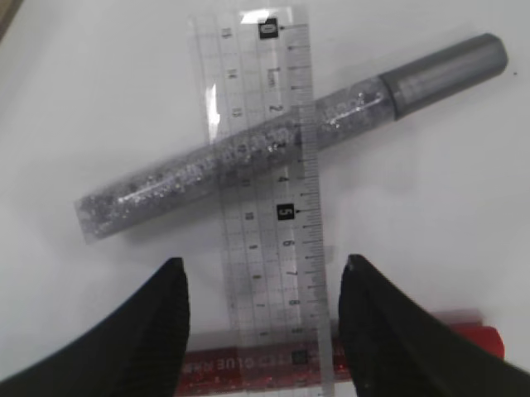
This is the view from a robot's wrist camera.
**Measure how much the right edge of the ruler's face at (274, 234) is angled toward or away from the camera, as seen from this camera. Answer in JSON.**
{"direction": "toward", "degrees": 1}

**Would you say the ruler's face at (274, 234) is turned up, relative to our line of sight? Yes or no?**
no

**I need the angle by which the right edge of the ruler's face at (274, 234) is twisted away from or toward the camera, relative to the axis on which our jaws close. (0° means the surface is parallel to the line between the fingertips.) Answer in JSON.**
{"direction": "toward", "degrees": 4}

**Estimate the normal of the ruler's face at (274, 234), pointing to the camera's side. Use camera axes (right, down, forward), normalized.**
x=-0.04, y=0.33, z=-0.94

